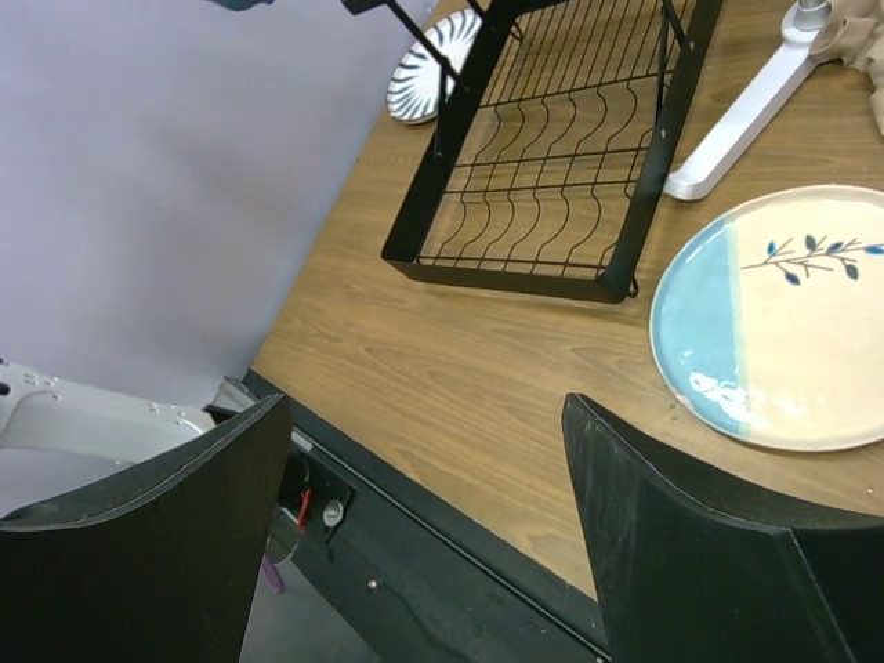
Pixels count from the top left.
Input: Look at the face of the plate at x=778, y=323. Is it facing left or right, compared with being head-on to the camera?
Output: left
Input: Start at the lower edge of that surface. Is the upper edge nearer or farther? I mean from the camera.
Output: farther
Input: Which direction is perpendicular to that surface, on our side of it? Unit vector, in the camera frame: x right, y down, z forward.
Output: [-0.60, -0.37, -0.71]
